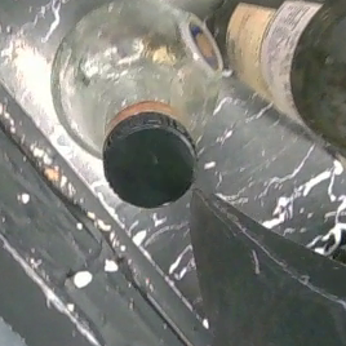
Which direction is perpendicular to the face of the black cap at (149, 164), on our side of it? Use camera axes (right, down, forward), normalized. (0.04, 0.30, -0.95)
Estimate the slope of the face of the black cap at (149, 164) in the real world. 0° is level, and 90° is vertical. 5 deg
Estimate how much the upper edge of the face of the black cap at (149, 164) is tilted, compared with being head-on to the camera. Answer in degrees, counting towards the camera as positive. 16
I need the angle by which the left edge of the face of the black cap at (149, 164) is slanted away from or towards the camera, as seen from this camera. 0 deg
